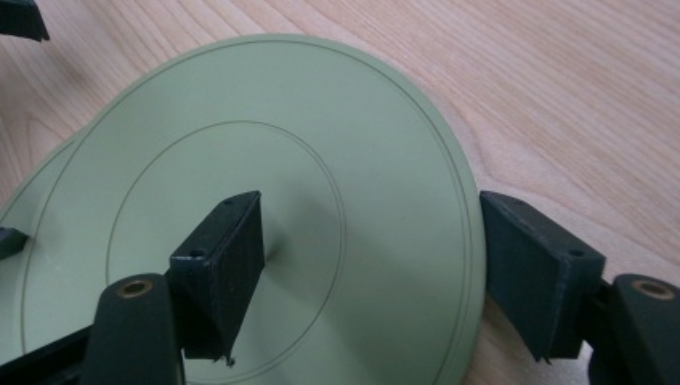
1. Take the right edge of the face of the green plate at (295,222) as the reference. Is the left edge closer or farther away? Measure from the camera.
Farther away
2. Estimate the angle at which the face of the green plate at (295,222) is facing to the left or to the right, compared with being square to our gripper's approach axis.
14° left
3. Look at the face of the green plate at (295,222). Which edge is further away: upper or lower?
Upper
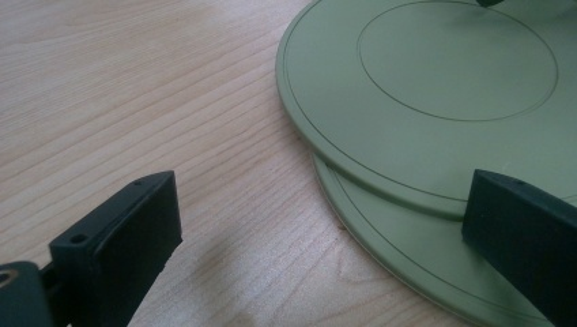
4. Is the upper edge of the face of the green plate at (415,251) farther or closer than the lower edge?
Farther
